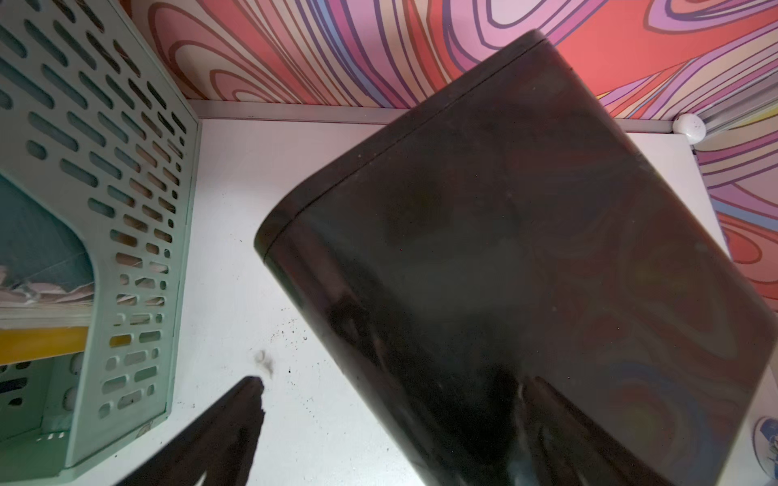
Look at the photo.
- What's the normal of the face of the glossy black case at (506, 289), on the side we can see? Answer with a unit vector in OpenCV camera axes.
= x=0.18, y=-0.20, z=-0.96
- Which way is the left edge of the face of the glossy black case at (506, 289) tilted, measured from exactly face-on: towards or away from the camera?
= Towards.
